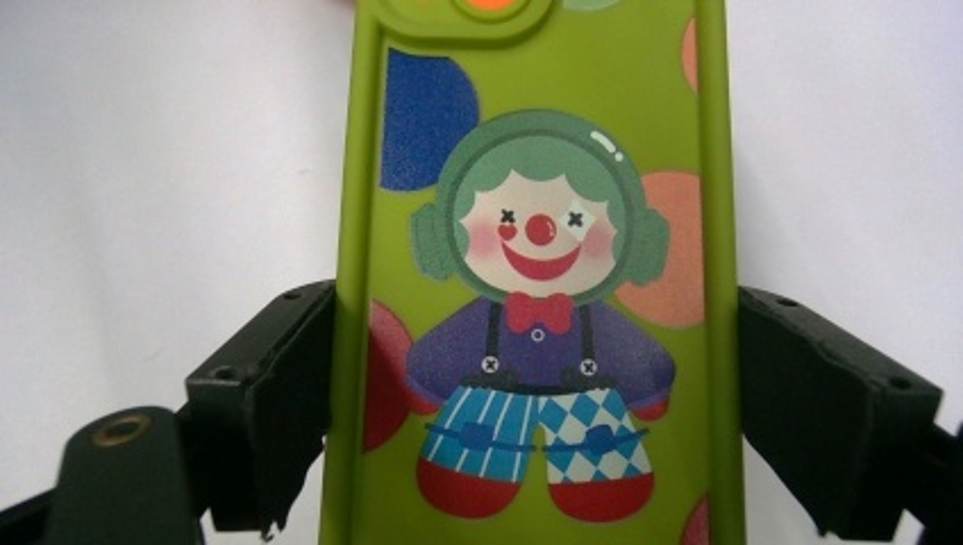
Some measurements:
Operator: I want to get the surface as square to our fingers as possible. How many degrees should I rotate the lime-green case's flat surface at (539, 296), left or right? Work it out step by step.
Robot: Normal (right, down, forward): [-0.01, -0.13, -0.99]
Fingers: [0.00, -0.31, 0.95]
Result: turn it 1° right
